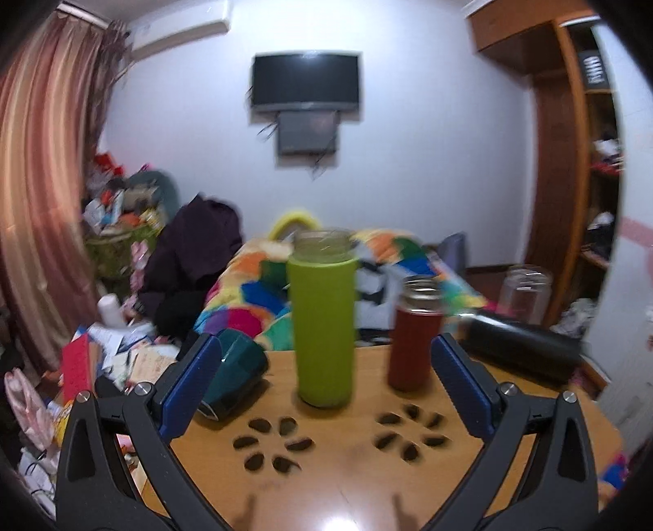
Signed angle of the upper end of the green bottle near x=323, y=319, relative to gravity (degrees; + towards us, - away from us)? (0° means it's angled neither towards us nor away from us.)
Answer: -2
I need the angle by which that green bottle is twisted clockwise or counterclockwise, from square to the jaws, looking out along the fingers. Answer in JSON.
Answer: {"direction": "none", "degrees": 0}
